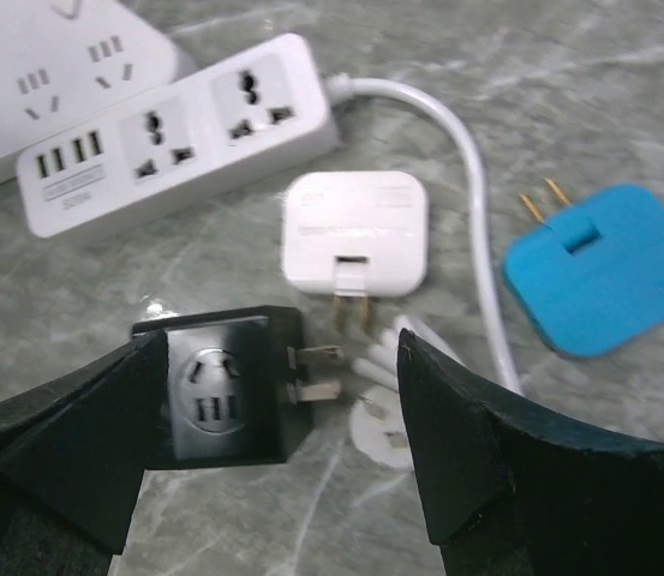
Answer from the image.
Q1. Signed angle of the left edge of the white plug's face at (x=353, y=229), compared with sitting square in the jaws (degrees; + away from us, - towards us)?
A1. 13

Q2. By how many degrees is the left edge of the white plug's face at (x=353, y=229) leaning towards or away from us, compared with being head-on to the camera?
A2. away from us by 6°

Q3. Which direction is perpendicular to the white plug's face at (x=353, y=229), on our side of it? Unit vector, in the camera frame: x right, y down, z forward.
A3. x=-0.16, y=-0.03, z=-0.99

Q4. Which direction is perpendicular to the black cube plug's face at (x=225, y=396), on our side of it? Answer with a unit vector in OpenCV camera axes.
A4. x=-0.10, y=-0.08, z=-0.99

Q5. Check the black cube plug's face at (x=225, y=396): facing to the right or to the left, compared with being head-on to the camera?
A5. to the left

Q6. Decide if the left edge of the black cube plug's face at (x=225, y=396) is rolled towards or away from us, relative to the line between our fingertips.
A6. away from us

